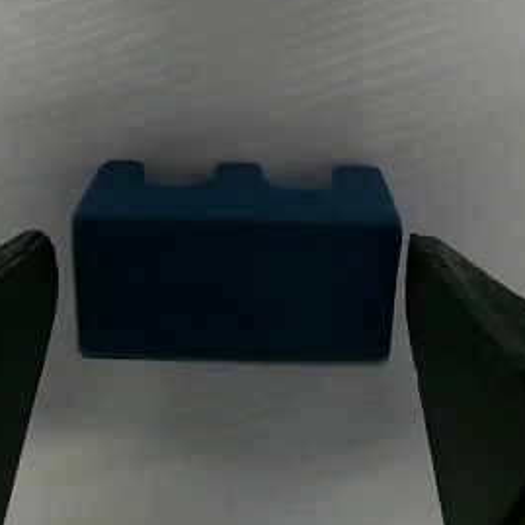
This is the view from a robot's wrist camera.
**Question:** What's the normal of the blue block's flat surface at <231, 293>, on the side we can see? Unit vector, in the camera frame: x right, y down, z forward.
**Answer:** [0.06, 0.36, -0.93]

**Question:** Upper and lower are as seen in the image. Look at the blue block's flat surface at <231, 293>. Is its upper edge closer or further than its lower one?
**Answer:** closer

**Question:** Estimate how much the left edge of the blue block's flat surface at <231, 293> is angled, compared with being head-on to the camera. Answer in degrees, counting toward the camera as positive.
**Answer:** 1

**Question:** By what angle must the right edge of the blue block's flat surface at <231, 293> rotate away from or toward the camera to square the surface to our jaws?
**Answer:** turn it 3° toward the camera

